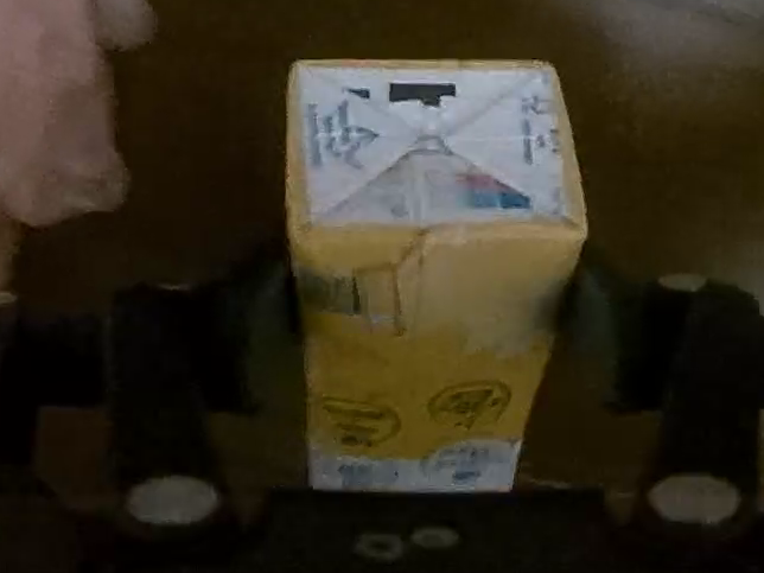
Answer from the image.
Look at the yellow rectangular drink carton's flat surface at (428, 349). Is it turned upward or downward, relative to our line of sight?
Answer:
down
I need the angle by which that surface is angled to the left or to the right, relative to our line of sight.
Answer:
4 degrees right
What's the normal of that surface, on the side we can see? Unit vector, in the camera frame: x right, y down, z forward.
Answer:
(0.00, 0.75, -0.67)
